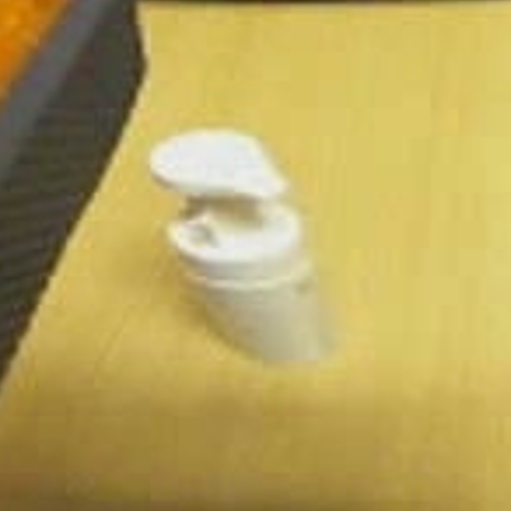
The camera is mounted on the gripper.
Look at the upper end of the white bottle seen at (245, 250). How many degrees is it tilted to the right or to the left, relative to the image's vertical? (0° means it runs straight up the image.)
Left by 19 degrees
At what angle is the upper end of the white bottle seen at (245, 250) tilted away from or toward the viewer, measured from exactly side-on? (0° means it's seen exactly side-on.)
Toward by 46 degrees
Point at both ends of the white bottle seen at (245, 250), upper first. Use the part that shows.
(205, 129) and (288, 365)
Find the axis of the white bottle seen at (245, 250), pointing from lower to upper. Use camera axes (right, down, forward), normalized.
(-0.17, -0.68, -0.71)
